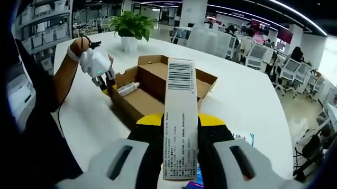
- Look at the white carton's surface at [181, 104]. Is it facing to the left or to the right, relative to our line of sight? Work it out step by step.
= Normal (right, down, forward): x=0.07, y=-0.23, z=-0.97
Result: Right.
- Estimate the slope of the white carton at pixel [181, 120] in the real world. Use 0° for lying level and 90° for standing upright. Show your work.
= Ends: upper [180, 58]; lower [181, 180]
Axis, lower to upper (right, down, forward): x=0.03, y=-0.96, z=0.26
Up: x=0.09, y=-0.76, z=-0.64
Result: 35°.
